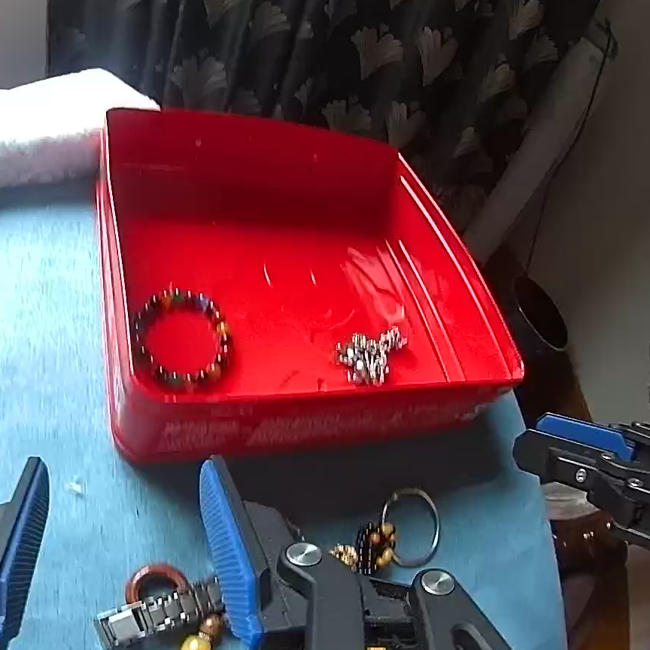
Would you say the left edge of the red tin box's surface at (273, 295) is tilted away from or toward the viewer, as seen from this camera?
toward
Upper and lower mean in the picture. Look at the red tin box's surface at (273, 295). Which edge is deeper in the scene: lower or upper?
upper
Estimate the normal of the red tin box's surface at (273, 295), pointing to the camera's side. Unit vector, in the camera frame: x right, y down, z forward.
(0.44, -0.58, -0.68)
